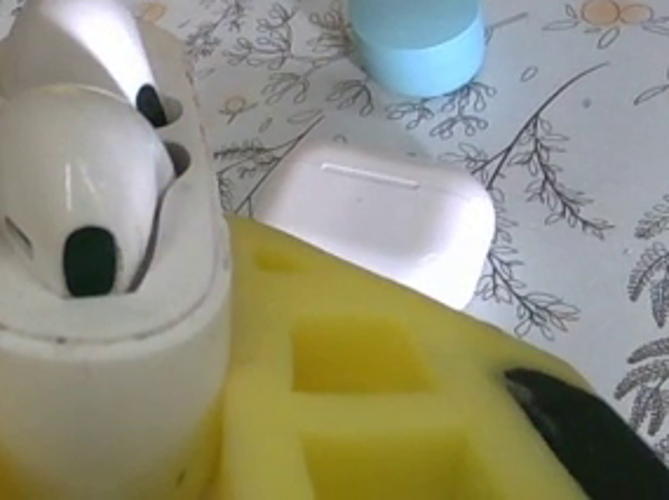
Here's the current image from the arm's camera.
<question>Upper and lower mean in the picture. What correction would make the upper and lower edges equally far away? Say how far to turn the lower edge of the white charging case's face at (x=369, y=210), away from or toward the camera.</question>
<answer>turn it 37 degrees away from the camera</answer>
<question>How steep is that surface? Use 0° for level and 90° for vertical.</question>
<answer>2 degrees</answer>
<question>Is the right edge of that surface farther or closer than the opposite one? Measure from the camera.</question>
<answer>closer</answer>
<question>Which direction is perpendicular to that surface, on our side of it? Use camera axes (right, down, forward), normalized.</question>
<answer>x=-0.17, y=-0.57, z=-0.80</answer>
